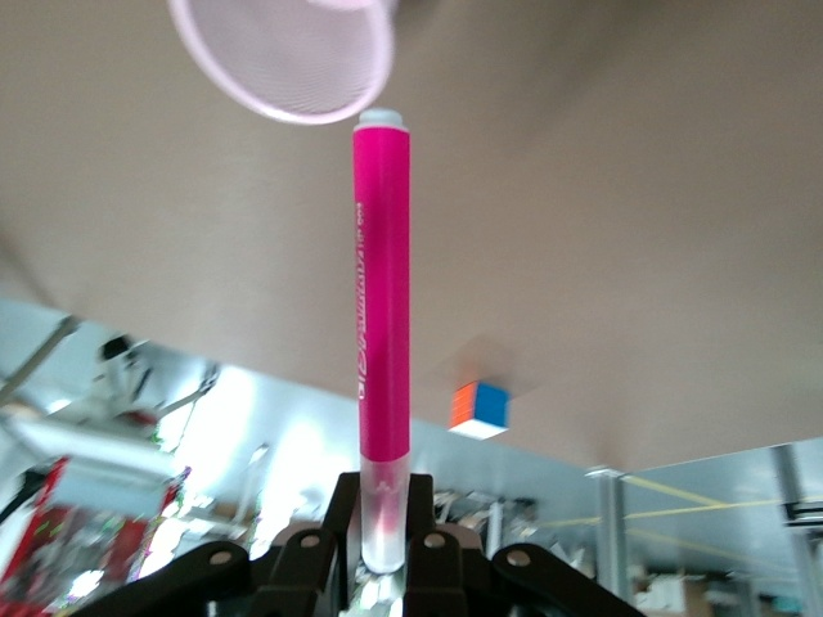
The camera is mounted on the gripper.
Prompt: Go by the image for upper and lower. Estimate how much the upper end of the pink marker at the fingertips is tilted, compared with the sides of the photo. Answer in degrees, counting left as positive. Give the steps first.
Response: Ends: upper (381, 108); lower (386, 573)
Result: 1

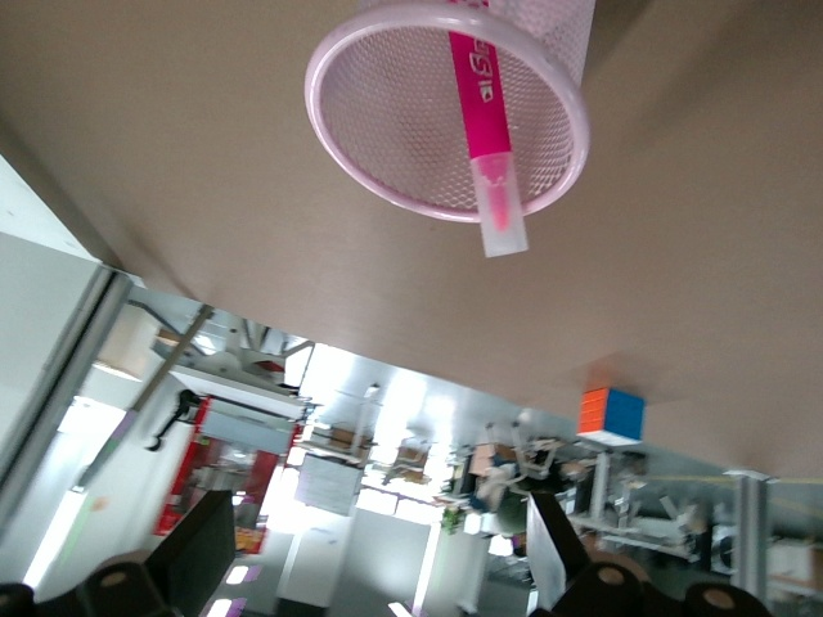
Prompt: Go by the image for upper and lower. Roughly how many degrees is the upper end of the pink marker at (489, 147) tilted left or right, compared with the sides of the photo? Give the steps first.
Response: Ends: upper (469, 27); lower (507, 253)
Result: Left by 9 degrees

